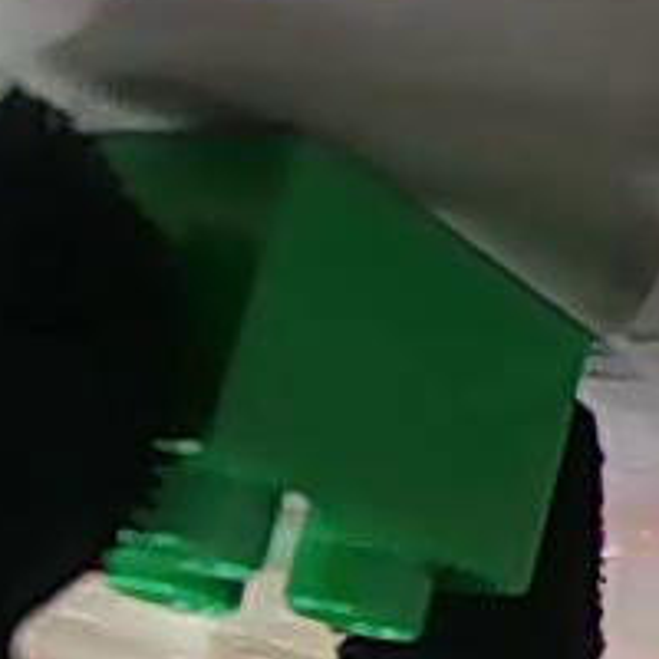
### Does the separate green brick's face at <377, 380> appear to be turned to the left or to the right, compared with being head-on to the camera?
Right.

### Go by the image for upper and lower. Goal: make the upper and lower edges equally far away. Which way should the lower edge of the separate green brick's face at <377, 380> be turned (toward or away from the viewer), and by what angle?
Turn it 1 degree toward the viewer.

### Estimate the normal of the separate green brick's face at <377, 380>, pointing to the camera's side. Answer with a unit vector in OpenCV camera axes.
x=0.73, y=-0.01, z=-0.69

